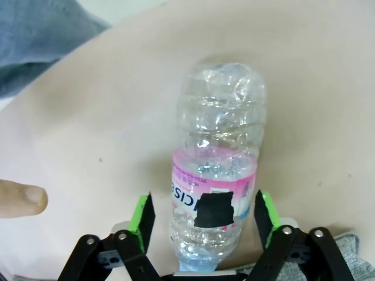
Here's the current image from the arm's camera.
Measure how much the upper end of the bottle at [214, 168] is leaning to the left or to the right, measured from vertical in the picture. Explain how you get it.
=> Ends: upper [225, 61]; lower [198, 273]
Result: 7° to the right
